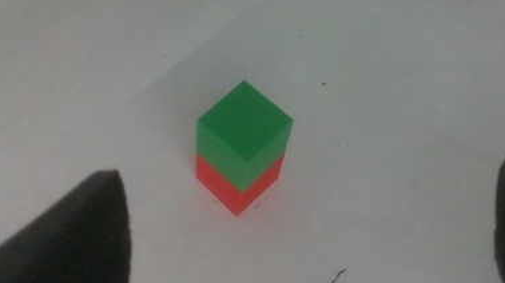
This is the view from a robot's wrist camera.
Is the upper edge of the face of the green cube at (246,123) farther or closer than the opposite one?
farther
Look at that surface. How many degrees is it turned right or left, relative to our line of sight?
right by 4°
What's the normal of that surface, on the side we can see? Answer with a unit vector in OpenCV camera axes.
[0.08, -0.37, -0.93]
